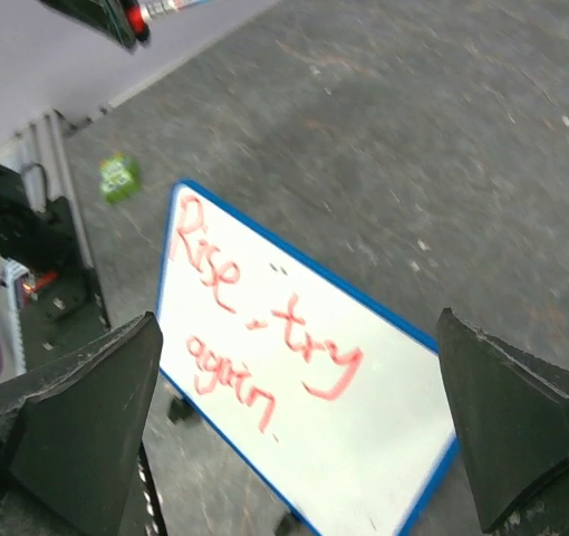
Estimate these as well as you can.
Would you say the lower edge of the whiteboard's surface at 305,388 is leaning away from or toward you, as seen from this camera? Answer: away
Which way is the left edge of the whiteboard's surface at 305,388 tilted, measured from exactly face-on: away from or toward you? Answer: away
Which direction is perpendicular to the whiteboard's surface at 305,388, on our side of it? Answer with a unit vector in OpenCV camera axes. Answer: (-0.68, 0.20, -0.70)
